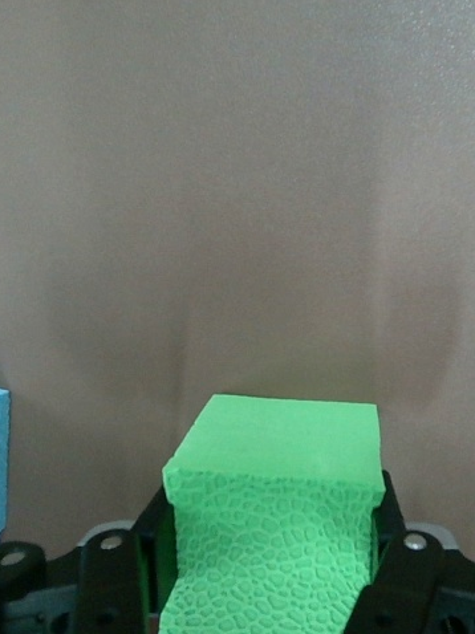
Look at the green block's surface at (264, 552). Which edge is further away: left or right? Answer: The left edge
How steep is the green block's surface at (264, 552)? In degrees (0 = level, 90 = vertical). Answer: 4°
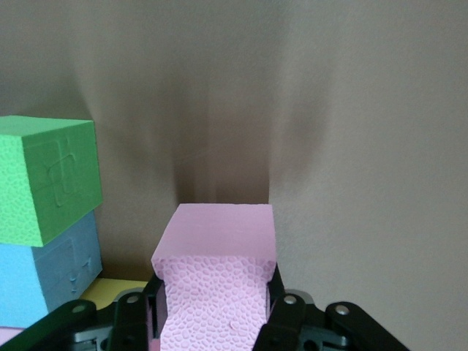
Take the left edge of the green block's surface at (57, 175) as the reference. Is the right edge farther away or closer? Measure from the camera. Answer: Farther away
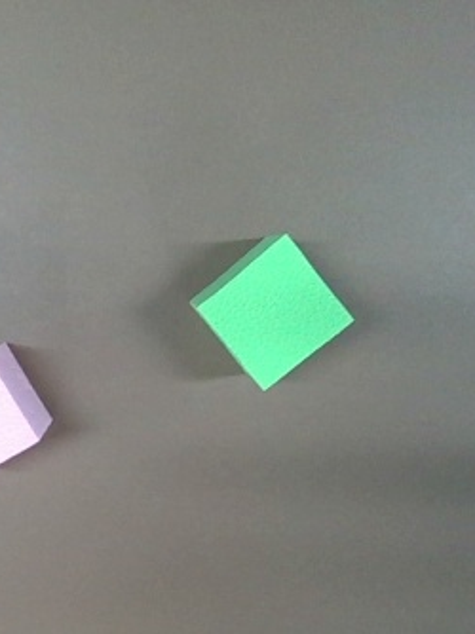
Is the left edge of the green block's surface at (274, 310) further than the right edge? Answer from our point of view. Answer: No
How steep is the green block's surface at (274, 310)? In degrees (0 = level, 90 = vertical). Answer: 0°
